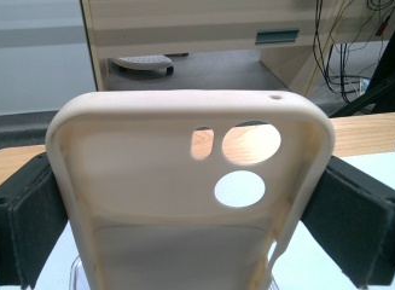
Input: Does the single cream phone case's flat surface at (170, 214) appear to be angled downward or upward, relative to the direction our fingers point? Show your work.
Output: Normal (right, down, forward): [0.15, 0.51, -0.84]
Fingers: [-0.16, -0.30, 0.94]
Result: down
